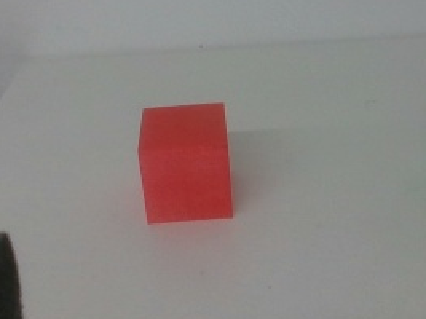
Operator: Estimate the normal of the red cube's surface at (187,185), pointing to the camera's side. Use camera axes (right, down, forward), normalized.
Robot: (-0.02, 0.51, -0.86)
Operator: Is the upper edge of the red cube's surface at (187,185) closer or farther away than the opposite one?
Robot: Closer
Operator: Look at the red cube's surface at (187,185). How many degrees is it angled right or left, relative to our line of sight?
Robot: 3 deg left
